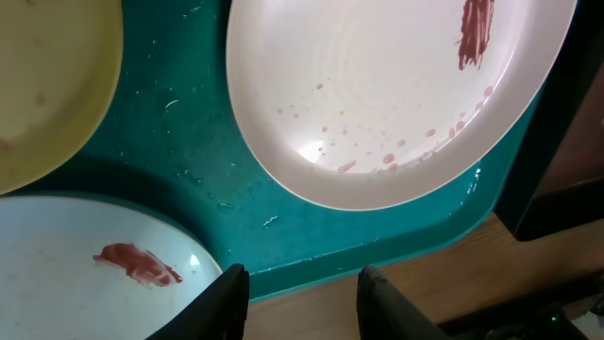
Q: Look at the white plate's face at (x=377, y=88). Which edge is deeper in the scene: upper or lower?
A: Lower.
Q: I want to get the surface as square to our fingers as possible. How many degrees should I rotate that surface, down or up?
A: Turn it 8° up.
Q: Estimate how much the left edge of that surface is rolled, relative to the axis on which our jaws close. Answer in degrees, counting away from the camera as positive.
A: -16
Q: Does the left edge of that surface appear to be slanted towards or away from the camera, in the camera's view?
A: Towards.
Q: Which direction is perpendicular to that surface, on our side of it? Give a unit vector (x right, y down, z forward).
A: (0.27, 0.54, -0.80)
